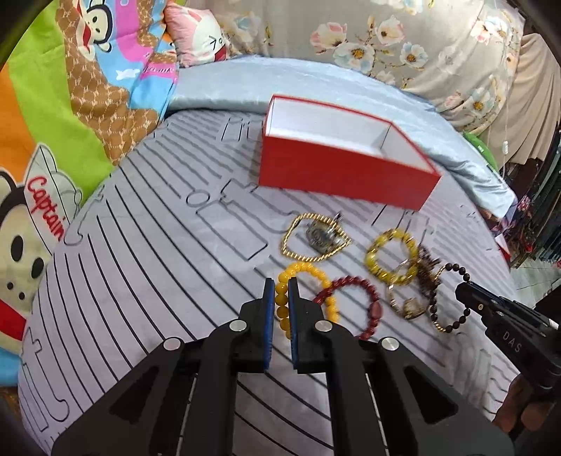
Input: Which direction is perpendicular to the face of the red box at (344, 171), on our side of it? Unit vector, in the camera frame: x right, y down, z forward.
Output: [-0.03, 0.77, -0.64]
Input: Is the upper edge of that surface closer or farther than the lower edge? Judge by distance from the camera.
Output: closer
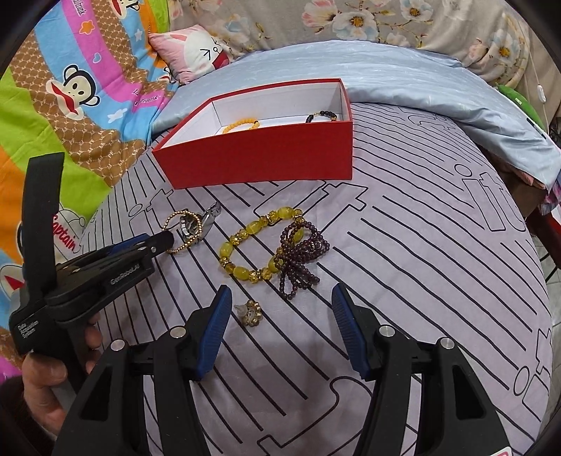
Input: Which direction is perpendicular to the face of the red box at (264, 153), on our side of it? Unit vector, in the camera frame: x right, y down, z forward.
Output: [-0.16, 0.81, -0.57]
